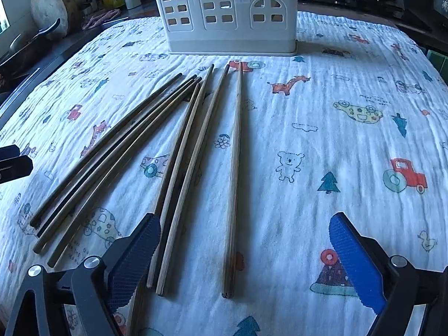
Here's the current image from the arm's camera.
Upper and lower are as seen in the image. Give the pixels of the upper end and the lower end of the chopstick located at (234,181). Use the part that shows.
(241,63) and (228,298)
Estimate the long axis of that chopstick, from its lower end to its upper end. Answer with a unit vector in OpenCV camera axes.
(0.08, -0.82, 0.57)
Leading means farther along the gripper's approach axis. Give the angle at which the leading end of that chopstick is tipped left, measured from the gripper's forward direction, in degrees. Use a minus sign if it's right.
-2
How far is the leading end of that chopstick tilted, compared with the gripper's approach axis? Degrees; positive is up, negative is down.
37
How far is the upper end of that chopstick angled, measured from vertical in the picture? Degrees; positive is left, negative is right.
-3
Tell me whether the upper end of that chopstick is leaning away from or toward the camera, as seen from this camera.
away
